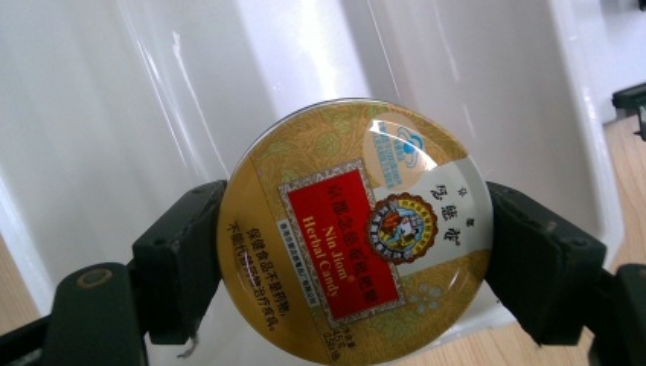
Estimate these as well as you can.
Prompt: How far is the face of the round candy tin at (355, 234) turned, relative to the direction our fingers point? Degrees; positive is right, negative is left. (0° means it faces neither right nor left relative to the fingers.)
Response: 1

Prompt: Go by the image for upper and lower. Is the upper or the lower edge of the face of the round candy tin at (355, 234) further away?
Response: lower

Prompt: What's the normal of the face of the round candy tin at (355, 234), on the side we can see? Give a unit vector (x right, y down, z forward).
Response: [0.03, 0.16, -0.99]

